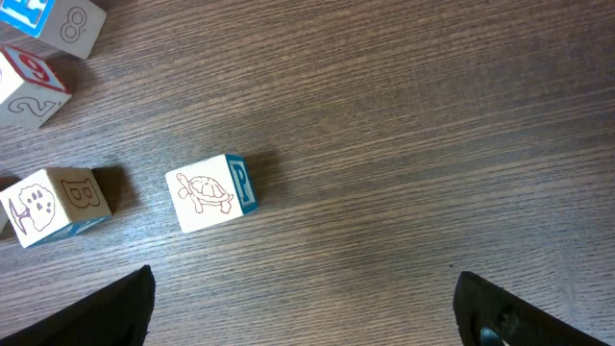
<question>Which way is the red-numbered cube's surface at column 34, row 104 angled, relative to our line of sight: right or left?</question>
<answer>Right.</answer>
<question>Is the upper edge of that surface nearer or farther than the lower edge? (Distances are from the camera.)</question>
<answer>Nearer.</answer>
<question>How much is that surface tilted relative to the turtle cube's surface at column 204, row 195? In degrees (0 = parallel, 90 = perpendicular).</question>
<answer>86 deg.</answer>
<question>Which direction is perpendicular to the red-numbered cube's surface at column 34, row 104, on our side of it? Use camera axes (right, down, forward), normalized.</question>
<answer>(0.64, 0.76, -0.13)</answer>
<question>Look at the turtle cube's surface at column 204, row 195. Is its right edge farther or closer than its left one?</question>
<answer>Closer.</answer>
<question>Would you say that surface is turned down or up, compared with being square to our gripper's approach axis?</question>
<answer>Up.</answer>
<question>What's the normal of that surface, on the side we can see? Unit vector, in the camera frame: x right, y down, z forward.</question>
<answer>(-0.09, 0.00, -1.00)</answer>
